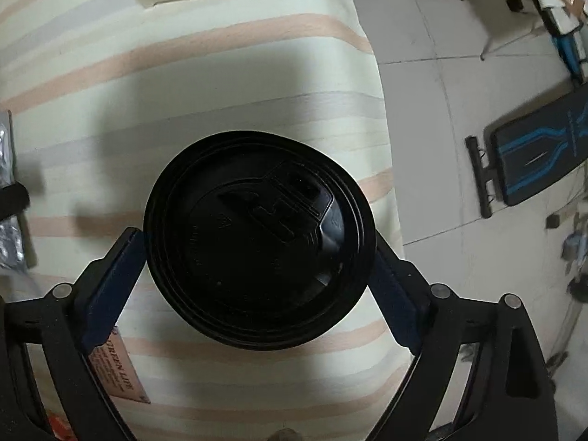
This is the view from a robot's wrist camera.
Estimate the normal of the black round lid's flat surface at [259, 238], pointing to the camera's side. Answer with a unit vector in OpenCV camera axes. [0.00, 0.09, -1.00]
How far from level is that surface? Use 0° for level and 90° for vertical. 9°
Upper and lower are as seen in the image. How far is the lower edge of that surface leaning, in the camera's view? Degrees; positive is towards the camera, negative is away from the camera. -9
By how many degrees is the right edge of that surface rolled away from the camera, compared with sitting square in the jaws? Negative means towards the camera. -9
